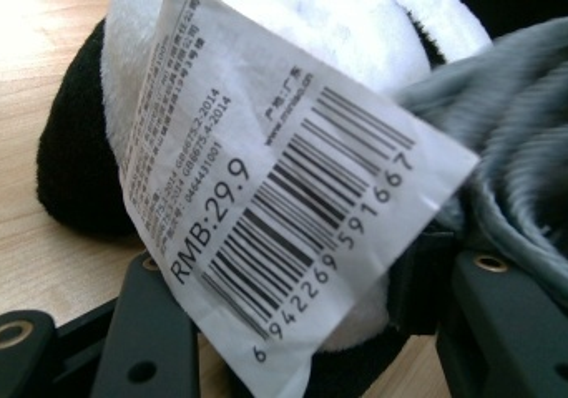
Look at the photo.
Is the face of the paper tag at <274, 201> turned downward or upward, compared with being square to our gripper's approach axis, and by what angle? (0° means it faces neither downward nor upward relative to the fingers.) Up by 11°
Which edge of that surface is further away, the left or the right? Left
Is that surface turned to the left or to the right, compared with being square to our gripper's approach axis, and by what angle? Left by 24°
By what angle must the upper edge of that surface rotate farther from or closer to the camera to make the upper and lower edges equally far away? Turn it farther from the camera by 7°
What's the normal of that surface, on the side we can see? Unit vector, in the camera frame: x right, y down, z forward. x=-0.35, y=0.11, z=-0.93
